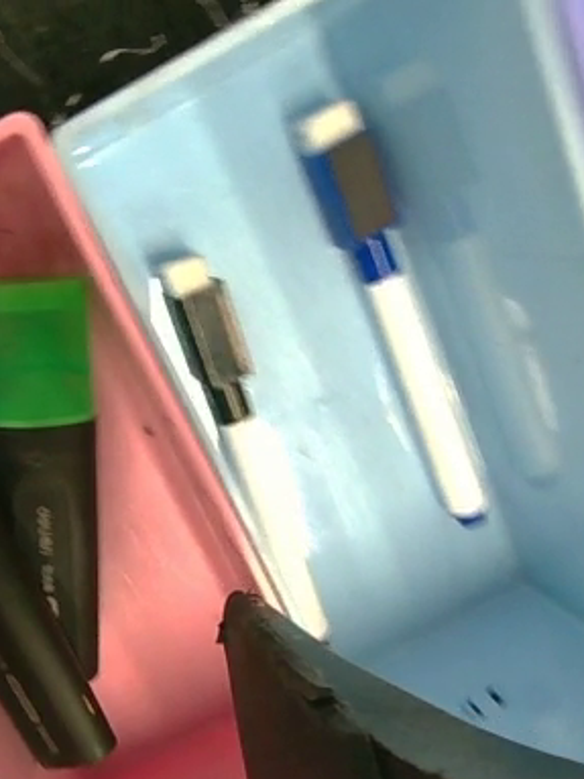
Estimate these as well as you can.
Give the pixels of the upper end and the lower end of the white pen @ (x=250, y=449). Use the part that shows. (x=180, y=258) and (x=319, y=641)
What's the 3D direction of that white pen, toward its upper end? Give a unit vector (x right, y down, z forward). (-0.29, -0.88, -0.37)
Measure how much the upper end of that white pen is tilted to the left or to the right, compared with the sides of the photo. 20 degrees left
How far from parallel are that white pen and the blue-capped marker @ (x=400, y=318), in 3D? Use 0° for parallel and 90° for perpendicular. 6 degrees
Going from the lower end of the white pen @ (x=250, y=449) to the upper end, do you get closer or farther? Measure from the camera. closer
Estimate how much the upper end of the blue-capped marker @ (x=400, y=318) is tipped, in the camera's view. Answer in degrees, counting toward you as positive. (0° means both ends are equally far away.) 22
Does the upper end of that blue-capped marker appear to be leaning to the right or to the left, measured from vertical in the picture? left
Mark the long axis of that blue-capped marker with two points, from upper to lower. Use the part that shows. (x=318, y=111) and (x=478, y=520)
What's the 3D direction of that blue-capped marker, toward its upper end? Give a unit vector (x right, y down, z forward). (-0.39, -0.84, -0.38)
